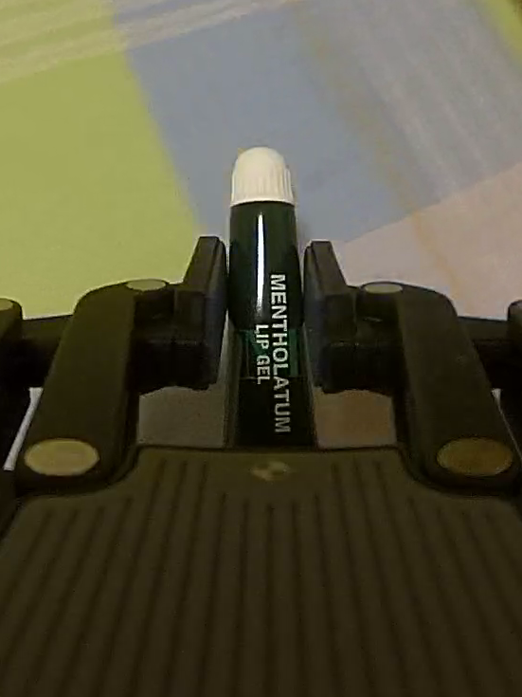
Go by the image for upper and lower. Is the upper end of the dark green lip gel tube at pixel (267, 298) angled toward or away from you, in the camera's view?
away from me

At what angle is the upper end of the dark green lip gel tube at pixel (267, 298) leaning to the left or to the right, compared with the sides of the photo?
4° to the left

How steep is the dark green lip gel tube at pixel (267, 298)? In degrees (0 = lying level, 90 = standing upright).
27°

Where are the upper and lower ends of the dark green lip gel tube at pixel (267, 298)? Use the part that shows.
(258, 146) and (277, 448)

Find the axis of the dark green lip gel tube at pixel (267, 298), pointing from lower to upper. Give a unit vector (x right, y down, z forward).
(-0.04, -0.81, 0.59)

